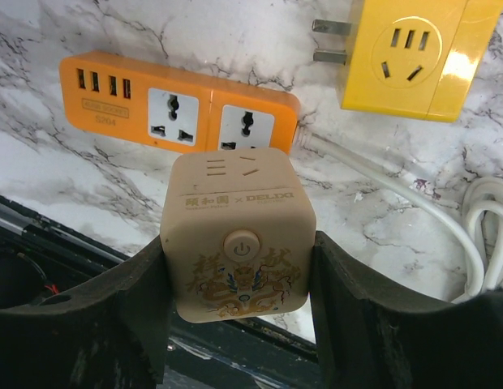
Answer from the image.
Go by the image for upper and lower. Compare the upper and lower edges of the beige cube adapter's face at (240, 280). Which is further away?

lower

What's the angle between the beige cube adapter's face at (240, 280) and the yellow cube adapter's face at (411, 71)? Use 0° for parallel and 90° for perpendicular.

16°

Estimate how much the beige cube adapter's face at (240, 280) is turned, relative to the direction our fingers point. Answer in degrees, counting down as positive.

-23

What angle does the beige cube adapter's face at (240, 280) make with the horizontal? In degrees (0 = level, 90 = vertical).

17°

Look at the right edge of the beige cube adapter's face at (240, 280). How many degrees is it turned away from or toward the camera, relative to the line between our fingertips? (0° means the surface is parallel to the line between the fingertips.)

away by 8°

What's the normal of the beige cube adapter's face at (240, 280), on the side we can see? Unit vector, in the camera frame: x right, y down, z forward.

(0.10, 0.44, -0.89)

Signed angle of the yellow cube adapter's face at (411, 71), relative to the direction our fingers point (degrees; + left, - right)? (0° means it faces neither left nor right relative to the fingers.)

9

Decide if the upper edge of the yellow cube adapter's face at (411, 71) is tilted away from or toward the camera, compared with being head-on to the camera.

toward

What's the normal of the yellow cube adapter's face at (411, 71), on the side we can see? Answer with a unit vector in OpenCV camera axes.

(-0.18, 0.48, -0.86)

